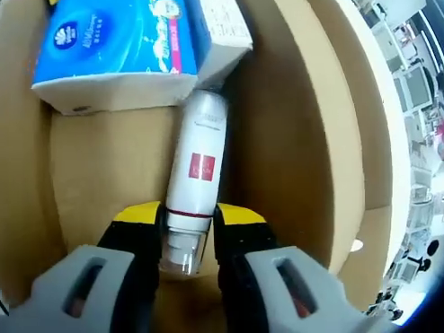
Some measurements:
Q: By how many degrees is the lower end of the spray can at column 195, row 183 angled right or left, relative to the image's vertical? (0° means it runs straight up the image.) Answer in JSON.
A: {"direction": "left", "degrees": 9}
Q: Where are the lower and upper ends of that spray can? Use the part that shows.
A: column 179, row 273 and column 207, row 91
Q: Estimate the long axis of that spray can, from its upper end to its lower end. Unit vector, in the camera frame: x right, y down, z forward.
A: x=-0.11, y=0.99, z=-0.10
